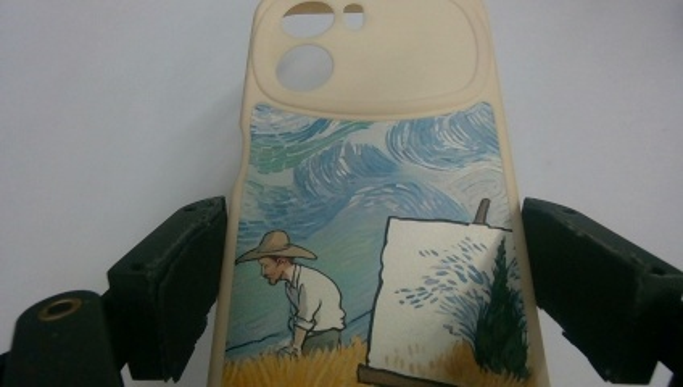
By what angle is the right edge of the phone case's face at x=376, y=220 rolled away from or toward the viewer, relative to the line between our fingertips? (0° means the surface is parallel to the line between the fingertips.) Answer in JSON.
{"direction": "toward", "degrees": 1}
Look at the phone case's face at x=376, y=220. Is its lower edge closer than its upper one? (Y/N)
Y
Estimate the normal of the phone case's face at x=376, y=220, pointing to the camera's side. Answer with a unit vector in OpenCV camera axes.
[-0.02, -0.34, -0.94]
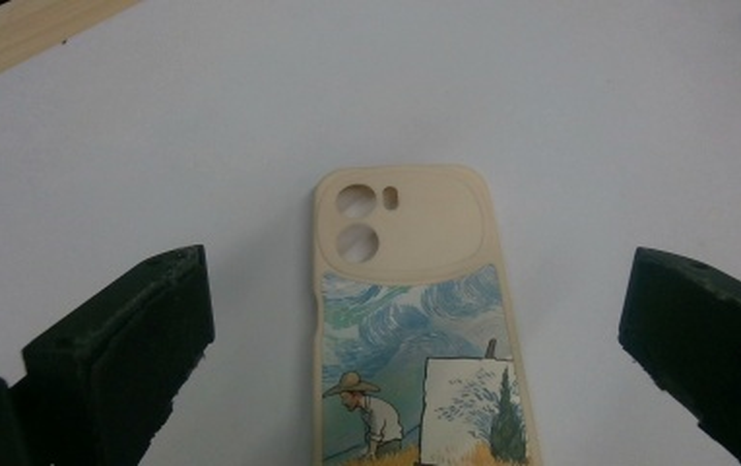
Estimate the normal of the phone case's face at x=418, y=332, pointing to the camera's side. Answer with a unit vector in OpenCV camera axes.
[0.03, -0.43, -0.90]
